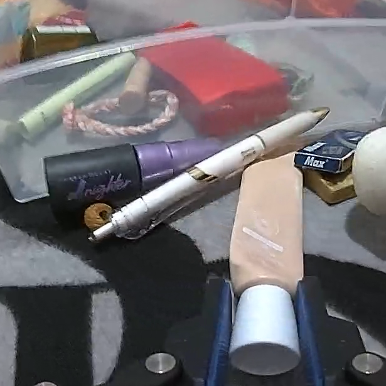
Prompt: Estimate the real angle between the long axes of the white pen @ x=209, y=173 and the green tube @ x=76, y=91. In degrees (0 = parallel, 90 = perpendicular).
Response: 26°

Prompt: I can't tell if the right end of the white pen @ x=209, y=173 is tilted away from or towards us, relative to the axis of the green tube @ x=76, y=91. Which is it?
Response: away

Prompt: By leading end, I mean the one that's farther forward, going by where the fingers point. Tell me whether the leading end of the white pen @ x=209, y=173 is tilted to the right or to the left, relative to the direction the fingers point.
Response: right

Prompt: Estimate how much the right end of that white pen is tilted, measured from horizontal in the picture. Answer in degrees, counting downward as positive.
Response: -30

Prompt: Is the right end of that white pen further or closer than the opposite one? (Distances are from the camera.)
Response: further

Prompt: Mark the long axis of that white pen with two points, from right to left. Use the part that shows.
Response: x=327, y=106 and x=92, y=243

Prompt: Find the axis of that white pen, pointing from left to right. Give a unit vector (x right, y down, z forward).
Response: (0.81, -0.48, 0.33)

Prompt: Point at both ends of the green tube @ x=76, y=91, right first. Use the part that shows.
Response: x=134, y=55 and x=19, y=131

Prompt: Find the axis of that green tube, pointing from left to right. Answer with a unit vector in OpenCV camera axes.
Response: (0.87, -0.49, -0.11)

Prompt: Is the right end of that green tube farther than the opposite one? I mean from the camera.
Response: no

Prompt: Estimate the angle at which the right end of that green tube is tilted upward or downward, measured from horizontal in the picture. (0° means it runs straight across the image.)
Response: 33° up

